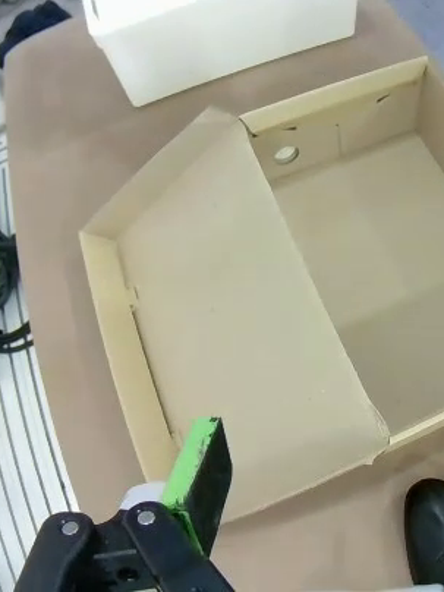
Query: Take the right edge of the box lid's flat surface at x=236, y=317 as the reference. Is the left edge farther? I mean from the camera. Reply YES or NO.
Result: YES
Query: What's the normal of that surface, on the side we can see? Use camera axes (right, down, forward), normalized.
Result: (-0.70, -0.09, -0.71)
